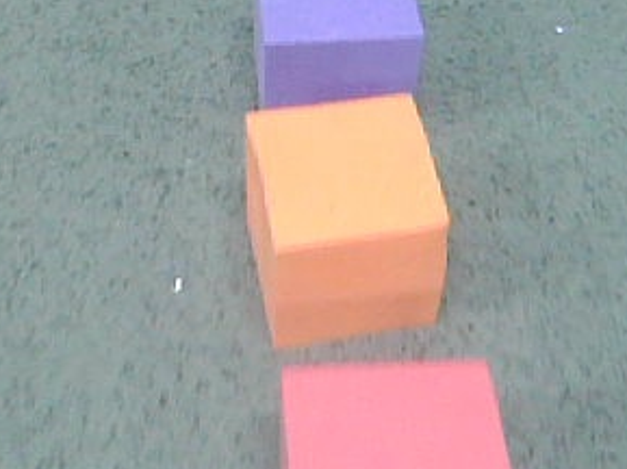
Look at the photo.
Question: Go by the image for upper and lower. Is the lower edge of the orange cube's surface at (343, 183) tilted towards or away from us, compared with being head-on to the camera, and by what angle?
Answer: Towards by 40 deg.

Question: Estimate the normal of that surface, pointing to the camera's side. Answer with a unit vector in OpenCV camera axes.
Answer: [0.02, -0.60, -0.80]

